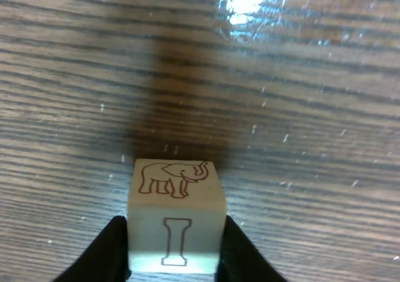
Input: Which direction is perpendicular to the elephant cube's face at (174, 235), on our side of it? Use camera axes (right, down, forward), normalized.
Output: [0.12, 0.30, -0.95]
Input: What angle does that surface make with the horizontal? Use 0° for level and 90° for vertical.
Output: 5 degrees
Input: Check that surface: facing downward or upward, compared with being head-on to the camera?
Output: down
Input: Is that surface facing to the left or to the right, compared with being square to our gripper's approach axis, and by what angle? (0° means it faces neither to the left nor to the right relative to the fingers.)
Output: 0 degrees
